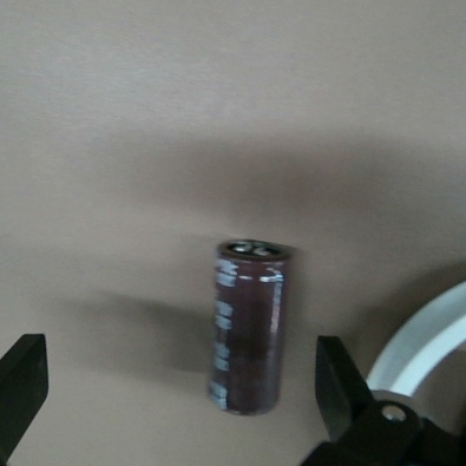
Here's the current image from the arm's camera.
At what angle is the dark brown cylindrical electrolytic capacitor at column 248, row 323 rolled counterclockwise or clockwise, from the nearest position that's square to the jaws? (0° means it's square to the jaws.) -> 3° clockwise
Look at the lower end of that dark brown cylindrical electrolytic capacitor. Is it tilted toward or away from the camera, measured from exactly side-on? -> away from the camera
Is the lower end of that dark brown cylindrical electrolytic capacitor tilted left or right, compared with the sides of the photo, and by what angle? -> 3° left
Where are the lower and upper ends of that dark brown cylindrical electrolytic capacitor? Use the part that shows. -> column 243, row 414 and column 252, row 240
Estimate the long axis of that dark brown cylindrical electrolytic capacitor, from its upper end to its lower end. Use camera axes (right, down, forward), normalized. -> [-0.05, 0.98, 0.20]
